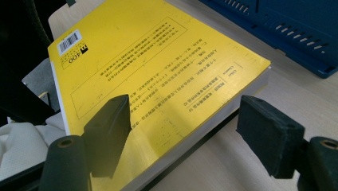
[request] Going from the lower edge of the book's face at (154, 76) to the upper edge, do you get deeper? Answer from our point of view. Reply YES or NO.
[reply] YES
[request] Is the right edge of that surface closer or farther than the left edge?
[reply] closer
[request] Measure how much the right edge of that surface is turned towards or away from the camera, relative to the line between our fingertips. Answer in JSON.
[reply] {"direction": "towards", "degrees": 20}
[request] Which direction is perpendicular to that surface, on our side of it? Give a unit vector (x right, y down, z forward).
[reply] (-0.33, -0.44, -0.84)
